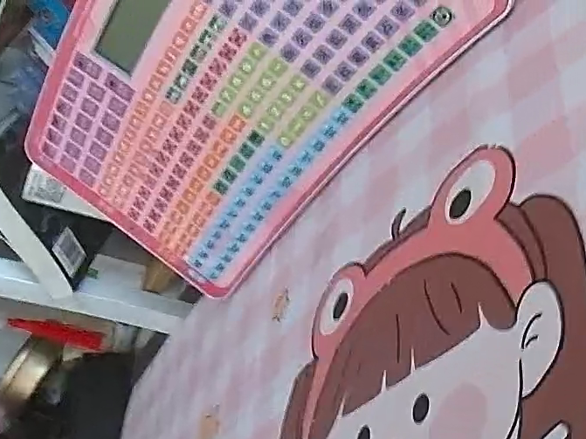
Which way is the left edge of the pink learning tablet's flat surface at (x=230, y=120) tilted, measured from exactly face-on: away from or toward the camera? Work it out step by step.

Normal (right, down, forward): (-0.46, 0.47, -0.75)
Result: away

